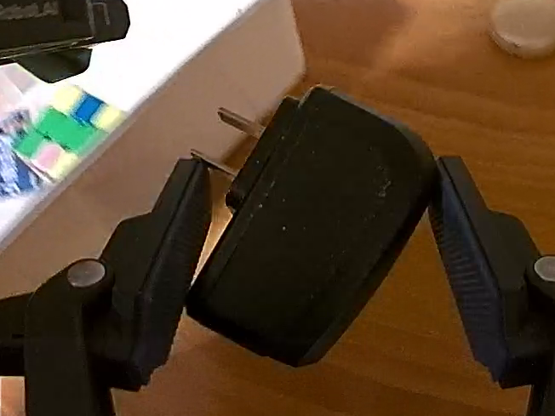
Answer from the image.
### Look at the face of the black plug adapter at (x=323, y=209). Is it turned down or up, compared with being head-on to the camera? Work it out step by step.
Normal (right, down, forward): [-0.08, -0.27, -0.96]
Result: up

